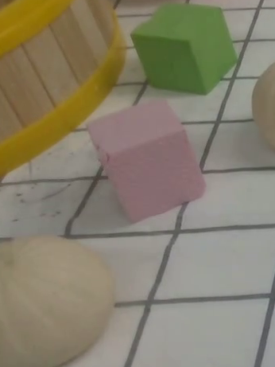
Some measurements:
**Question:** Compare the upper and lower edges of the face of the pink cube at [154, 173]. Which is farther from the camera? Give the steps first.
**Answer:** Normal (right, down, forward): x=0.23, y=0.51, z=-0.83
Result: lower

